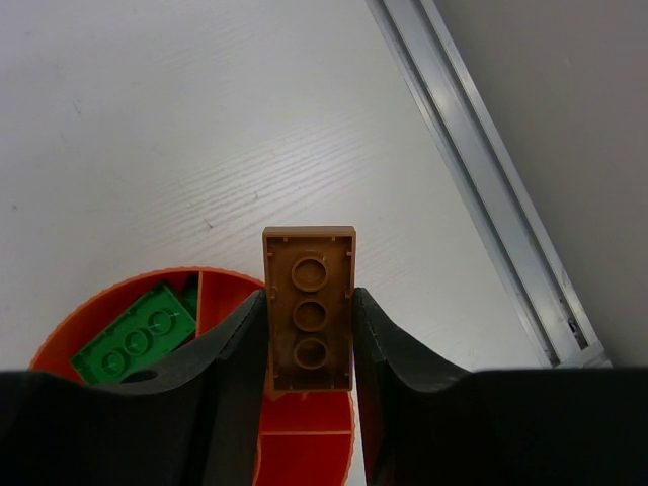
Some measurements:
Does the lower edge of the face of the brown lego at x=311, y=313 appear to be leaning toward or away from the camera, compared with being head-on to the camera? away
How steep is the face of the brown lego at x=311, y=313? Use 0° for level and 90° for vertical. 15°
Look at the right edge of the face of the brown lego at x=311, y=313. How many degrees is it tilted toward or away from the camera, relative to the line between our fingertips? 6° away
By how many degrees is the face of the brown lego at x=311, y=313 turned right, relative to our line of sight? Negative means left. 4
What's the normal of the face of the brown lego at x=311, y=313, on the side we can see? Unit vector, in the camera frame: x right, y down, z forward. [0.10, 0.18, -0.98]
